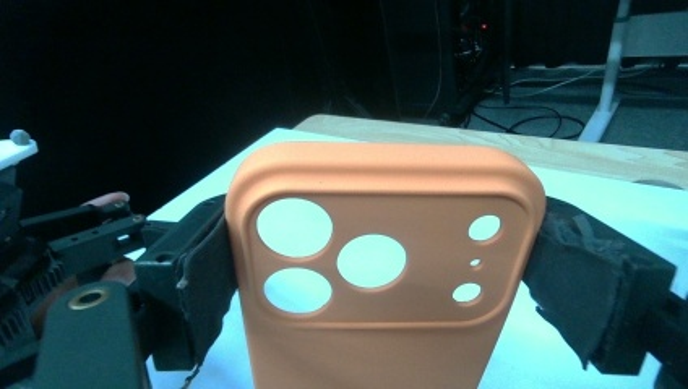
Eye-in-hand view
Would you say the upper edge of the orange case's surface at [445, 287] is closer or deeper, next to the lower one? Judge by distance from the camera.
closer

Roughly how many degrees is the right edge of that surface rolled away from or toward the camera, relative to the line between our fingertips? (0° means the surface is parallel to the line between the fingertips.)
0 degrees

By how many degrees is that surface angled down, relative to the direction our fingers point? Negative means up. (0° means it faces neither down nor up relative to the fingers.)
8

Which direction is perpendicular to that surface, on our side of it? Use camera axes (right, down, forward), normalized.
[0.00, 0.44, -0.90]

